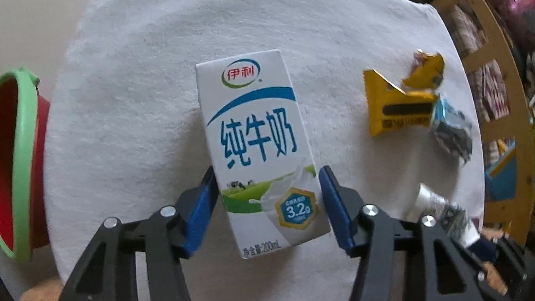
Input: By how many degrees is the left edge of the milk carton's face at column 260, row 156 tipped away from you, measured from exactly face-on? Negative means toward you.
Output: -5
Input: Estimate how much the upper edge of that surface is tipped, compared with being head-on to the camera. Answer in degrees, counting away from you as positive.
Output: 4
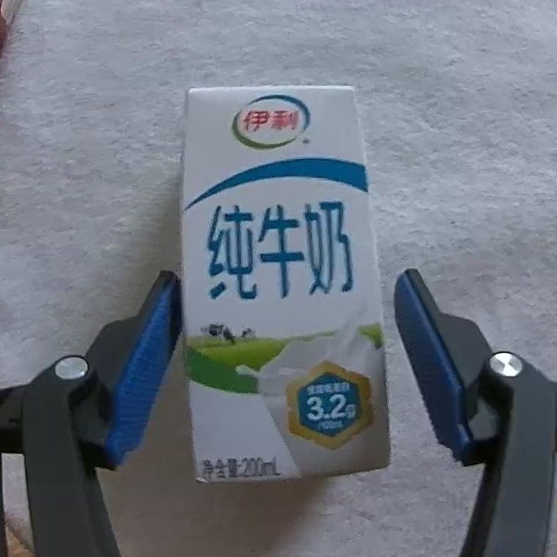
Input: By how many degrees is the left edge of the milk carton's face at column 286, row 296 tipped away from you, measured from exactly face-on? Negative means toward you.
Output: -5
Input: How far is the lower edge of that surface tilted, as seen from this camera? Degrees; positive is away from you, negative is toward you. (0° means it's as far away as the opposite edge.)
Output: -4
